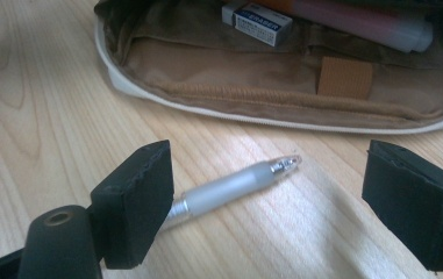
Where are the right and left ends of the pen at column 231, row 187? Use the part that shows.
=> column 301, row 158 and column 157, row 218
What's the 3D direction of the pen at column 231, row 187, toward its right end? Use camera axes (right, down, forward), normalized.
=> x=0.93, y=-0.36, z=0.09
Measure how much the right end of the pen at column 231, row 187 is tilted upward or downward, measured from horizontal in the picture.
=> up by 23°
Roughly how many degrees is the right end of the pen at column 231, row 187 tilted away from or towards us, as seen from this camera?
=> away by 3°
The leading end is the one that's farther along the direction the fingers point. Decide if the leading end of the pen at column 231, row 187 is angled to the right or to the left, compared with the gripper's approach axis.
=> right
